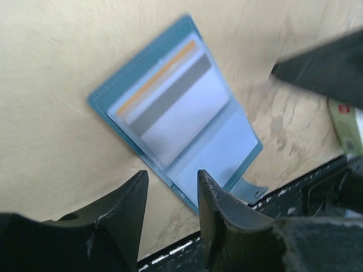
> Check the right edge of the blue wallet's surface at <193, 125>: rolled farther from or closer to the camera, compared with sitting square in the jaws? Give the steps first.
Normal (right, down, forward): [0.50, 0.15, -0.85]
Line between the fingertips: [1.00, 0.00, 0.00]
Result: Farther
